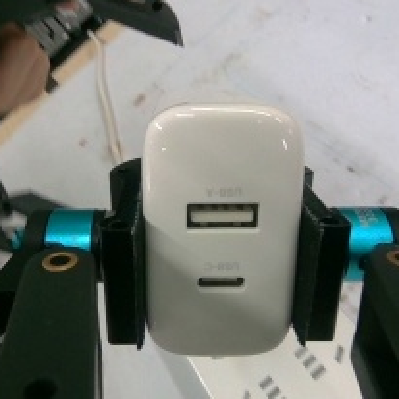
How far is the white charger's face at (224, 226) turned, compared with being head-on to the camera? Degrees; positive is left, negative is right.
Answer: -6
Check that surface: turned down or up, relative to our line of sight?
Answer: down
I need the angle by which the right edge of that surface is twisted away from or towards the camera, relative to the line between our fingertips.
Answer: towards the camera by 2 degrees
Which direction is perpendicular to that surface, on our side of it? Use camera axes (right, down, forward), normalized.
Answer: (0.05, 0.25, -0.97)
